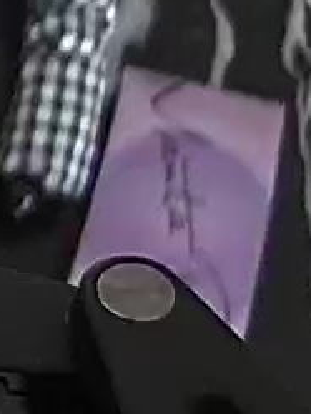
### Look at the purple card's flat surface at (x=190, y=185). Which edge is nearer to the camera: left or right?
The left edge

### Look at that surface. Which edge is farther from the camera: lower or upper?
The upper edge

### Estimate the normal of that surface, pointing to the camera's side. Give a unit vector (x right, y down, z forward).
(0.30, -0.41, -0.86)

